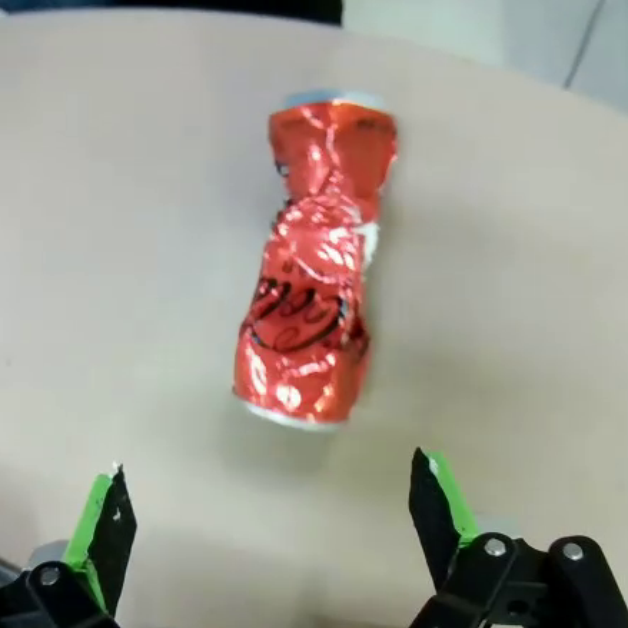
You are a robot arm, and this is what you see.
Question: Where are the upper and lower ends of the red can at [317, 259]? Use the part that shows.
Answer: [343, 93] and [288, 425]

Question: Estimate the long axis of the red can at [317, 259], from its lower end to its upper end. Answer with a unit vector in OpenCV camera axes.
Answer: (0.17, -0.98, -0.03)

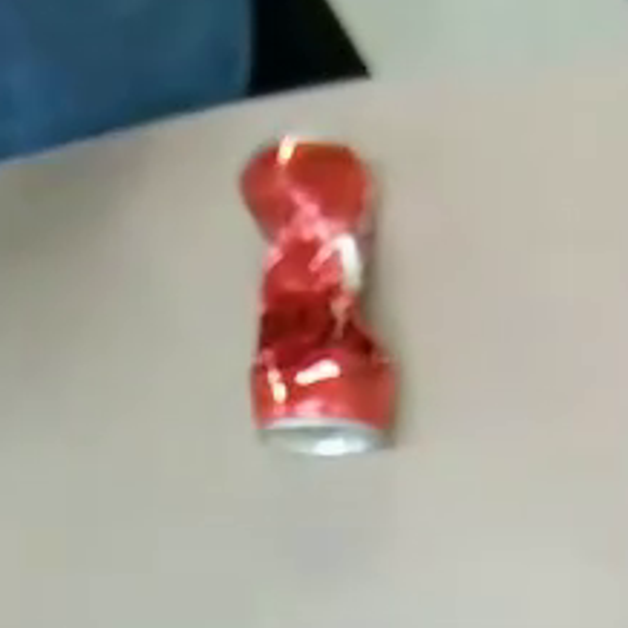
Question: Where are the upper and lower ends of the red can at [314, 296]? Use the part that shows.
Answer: [306, 138] and [317, 454]

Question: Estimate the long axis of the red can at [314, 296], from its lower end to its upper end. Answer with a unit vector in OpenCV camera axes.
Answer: (-0.02, -0.93, 0.38)

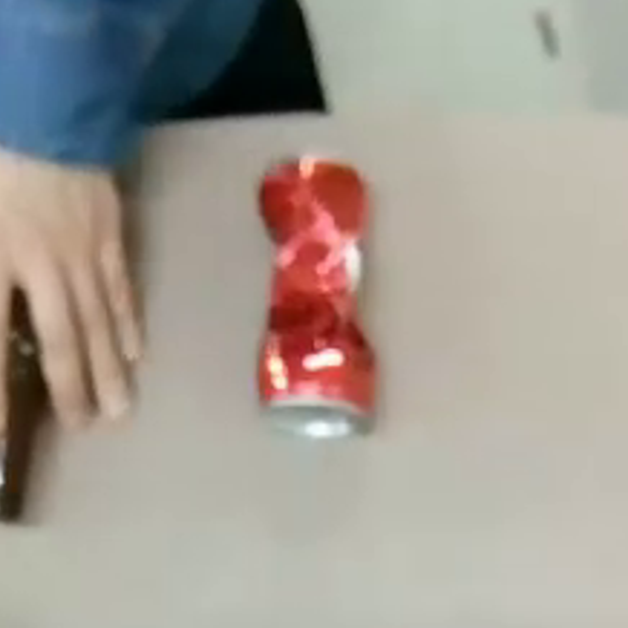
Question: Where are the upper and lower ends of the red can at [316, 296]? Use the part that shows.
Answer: [314, 156] and [317, 436]

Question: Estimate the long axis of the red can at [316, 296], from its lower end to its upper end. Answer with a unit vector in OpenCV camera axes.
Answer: (0.00, -0.92, 0.40)

